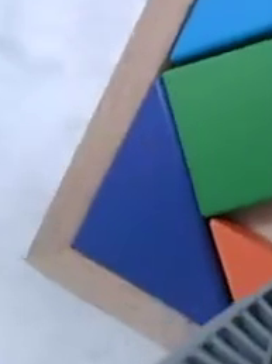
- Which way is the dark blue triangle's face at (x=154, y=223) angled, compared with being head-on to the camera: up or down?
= Down
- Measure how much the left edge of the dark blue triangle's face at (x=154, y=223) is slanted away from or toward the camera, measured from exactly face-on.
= 36° away
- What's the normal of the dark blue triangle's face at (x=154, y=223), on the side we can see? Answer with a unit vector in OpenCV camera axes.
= x=-0.60, y=0.13, z=-0.79
